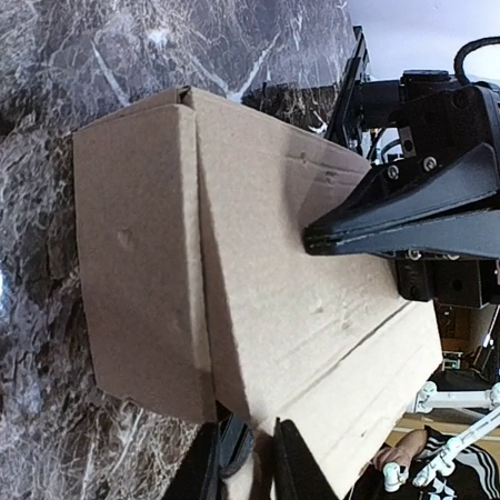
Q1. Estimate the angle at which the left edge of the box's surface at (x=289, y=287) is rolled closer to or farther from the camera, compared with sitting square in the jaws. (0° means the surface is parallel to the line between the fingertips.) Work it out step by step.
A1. Normal (right, down, forward): (0.74, -0.16, -0.65)
Line between the fingertips: (1.00, -0.02, 0.01)
Result: 47 degrees closer to the camera

